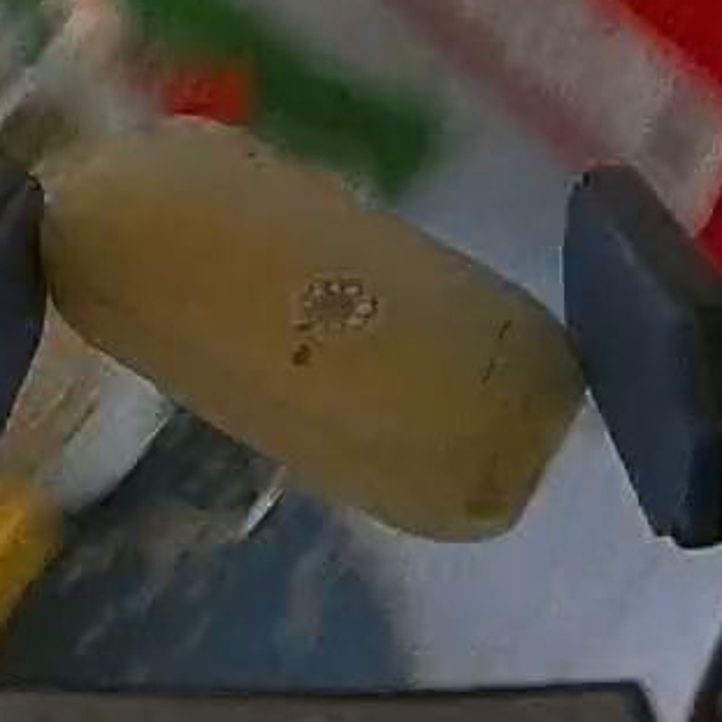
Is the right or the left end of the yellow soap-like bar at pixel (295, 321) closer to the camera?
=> right
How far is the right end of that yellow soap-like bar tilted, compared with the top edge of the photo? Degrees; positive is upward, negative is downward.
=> -33
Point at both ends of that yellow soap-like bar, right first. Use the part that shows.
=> (545, 475) and (49, 159)
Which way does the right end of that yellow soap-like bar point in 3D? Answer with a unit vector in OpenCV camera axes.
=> x=0.83, y=0.53, z=-0.18
